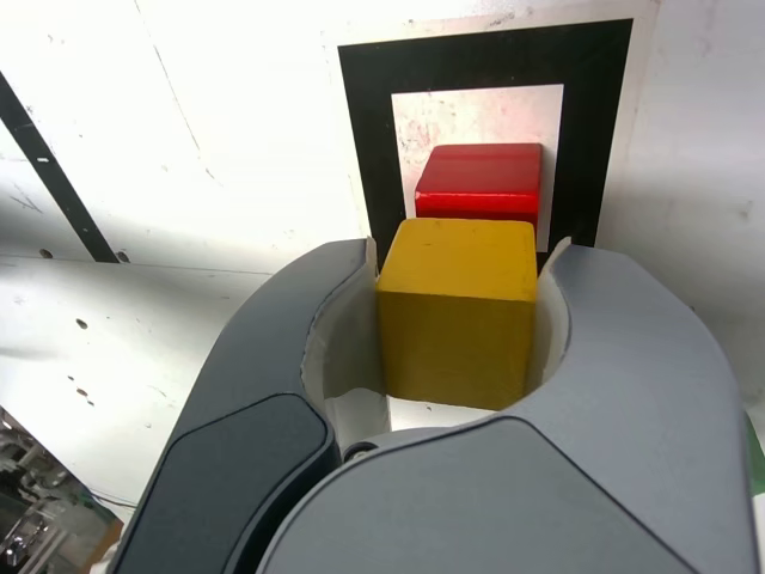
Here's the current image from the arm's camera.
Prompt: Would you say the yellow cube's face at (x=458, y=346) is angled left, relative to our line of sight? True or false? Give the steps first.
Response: Normal (right, down, forward): [-0.26, 0.48, -0.84]
Result: true

